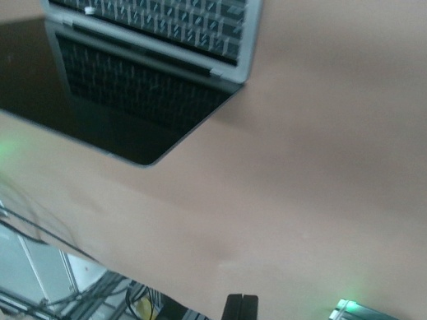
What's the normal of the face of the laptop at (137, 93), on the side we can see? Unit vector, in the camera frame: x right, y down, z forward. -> x=0.08, y=-0.81, z=-0.58
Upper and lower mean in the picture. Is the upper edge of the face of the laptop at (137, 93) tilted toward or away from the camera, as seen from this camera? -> away from the camera
